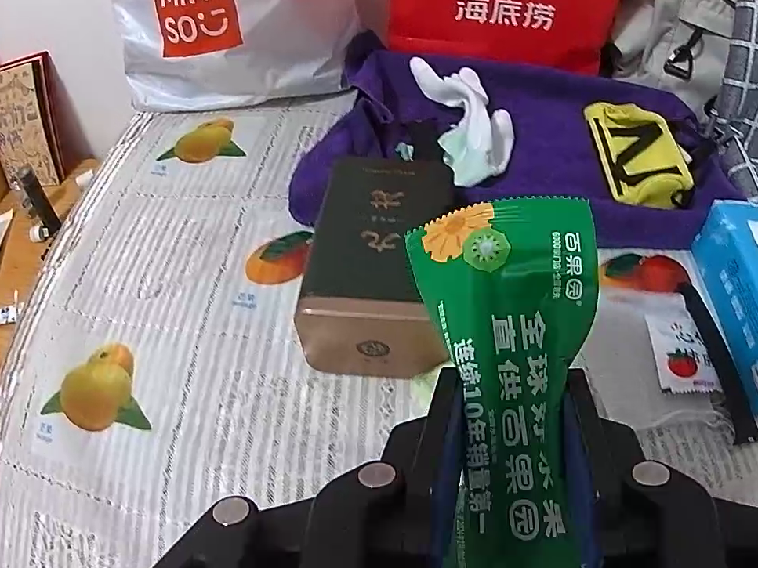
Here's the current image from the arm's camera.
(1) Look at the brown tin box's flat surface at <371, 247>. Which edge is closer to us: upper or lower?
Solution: The lower edge
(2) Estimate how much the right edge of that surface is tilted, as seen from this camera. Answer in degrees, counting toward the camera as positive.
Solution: 3
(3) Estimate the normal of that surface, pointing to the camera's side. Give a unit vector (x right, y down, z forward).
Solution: (-0.04, -0.60, -0.80)
